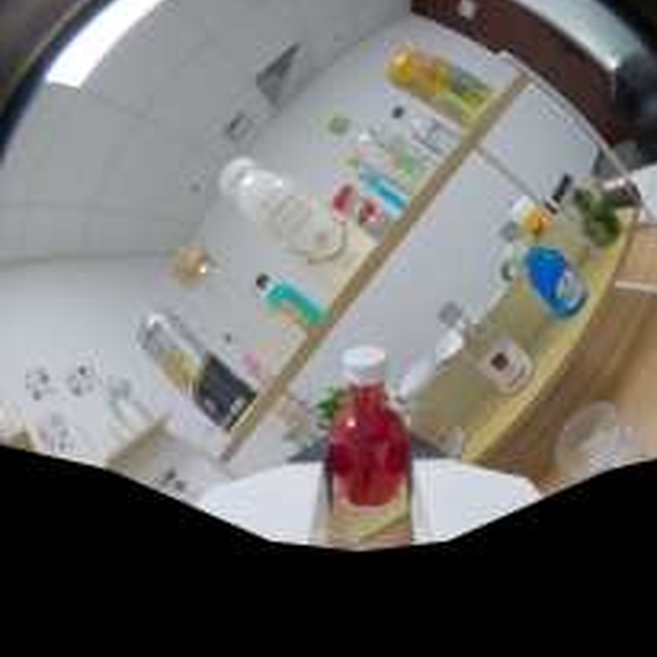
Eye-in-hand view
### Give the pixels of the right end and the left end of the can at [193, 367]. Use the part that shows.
[244, 412] and [148, 319]

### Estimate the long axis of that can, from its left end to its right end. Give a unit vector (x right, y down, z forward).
[0.80, 0.60, -0.02]

